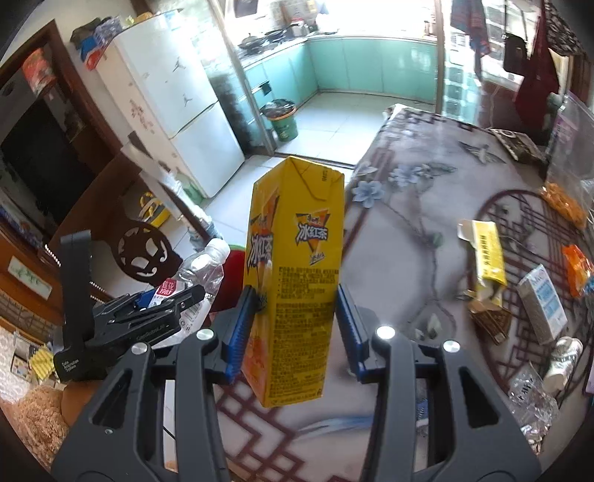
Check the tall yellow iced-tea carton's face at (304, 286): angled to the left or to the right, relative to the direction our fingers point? Right
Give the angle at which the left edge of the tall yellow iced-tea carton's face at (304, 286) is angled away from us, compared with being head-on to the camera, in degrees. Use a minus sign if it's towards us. -24
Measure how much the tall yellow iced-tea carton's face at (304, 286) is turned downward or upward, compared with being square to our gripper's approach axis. Up by 17 degrees
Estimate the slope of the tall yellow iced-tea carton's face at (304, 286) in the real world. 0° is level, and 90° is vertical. 48 degrees
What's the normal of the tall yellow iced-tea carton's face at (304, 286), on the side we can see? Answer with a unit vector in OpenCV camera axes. [0.37, 0.00, -0.93]
